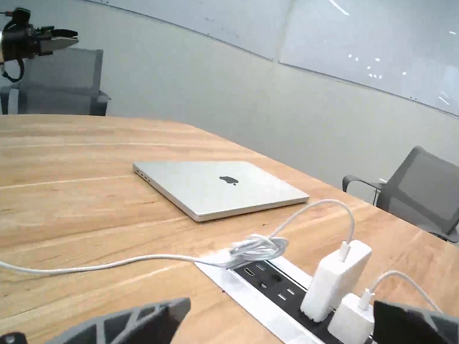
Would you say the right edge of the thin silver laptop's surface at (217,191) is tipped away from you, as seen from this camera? Yes.
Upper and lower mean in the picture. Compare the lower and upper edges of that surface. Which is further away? Upper.
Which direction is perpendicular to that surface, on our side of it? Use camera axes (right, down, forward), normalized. x=0.22, y=-0.93, z=-0.30
